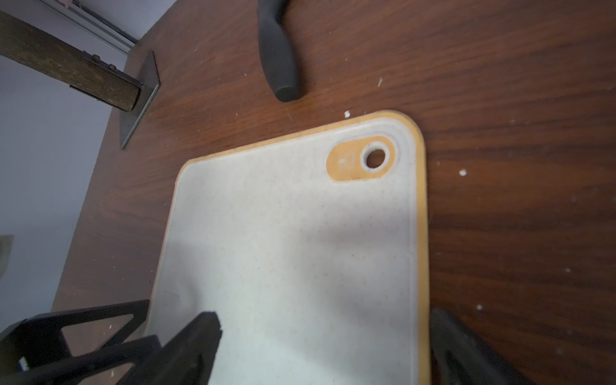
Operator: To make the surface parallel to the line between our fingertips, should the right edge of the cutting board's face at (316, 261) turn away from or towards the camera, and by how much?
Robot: Turn it away from the camera by 32°.
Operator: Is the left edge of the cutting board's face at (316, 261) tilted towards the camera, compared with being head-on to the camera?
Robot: No.
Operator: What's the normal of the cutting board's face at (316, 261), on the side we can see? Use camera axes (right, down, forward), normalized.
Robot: [-0.55, -0.23, -0.80]
